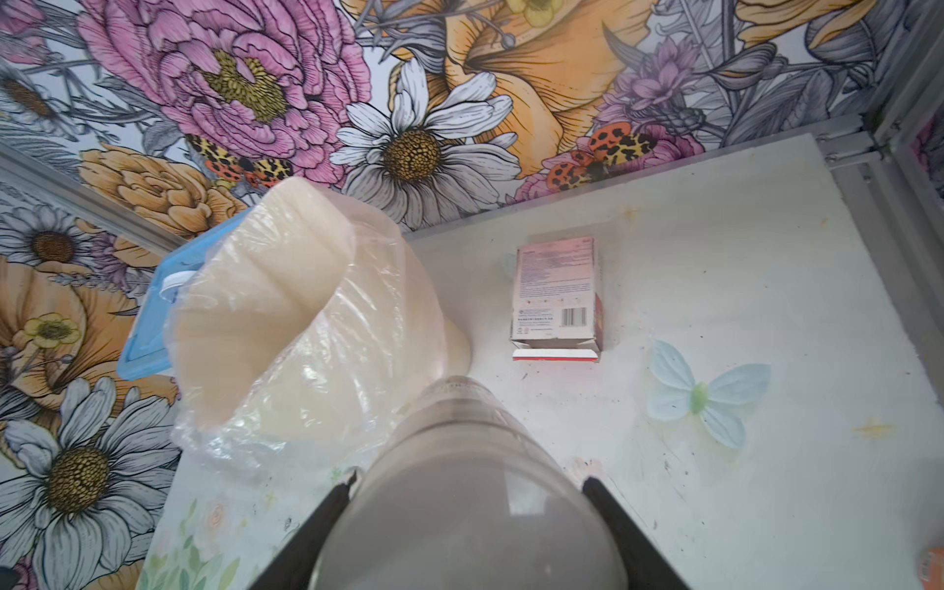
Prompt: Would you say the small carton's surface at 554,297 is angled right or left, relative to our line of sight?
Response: Left.

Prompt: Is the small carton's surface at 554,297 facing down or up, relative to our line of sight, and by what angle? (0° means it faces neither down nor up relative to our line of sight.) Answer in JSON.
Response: {"direction": "up", "degrees": 25}

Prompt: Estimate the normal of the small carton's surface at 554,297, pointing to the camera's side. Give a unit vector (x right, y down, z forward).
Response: x=-0.38, y=-0.42, z=-0.82

